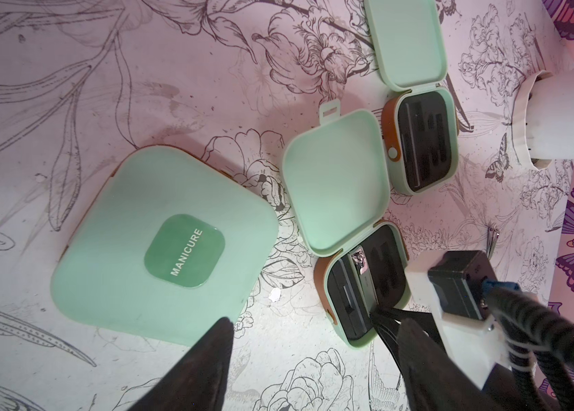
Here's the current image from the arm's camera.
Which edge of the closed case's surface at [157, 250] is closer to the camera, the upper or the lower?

upper

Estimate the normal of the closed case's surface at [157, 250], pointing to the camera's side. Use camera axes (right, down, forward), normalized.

[0.37, 0.10, -0.92]

